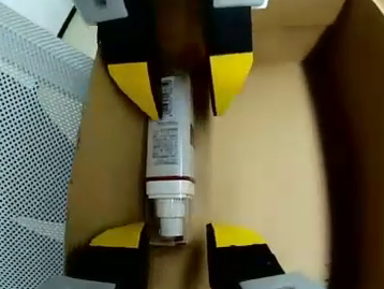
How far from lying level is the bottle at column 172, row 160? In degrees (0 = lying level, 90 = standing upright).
5°
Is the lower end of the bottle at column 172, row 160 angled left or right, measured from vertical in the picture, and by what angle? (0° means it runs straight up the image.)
Left by 3°
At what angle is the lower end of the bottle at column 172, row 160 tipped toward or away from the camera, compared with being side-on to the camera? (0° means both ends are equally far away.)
Toward by 11°
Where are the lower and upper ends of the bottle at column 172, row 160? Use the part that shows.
column 168, row 245 and column 176, row 76
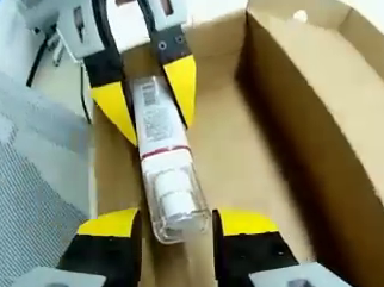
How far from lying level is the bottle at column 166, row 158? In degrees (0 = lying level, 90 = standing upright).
4°
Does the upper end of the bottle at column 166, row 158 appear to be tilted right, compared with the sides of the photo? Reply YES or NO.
NO
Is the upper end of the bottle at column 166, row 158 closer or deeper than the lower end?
Deeper
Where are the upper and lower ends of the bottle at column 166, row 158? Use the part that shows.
column 146, row 77 and column 187, row 239
